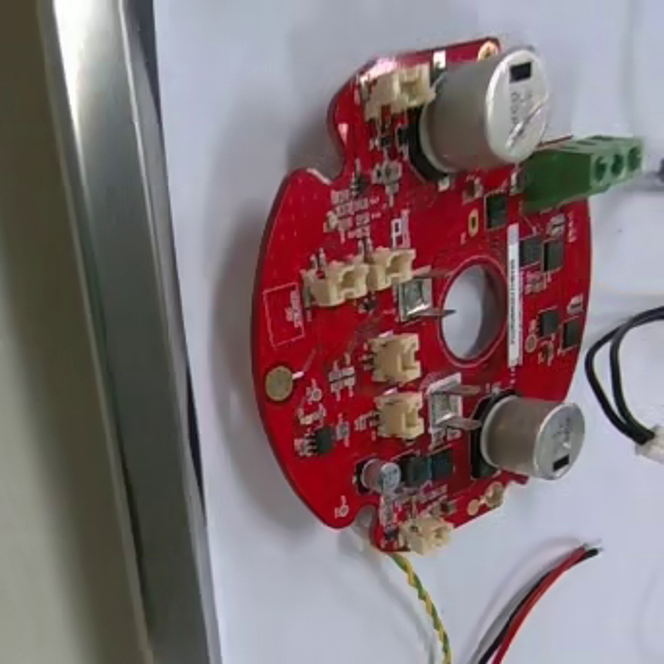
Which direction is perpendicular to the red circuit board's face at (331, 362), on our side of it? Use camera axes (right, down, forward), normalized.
(0.56, 0.05, -0.83)

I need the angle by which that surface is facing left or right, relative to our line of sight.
34° right

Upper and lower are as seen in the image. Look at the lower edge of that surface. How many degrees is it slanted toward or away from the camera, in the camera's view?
5° away

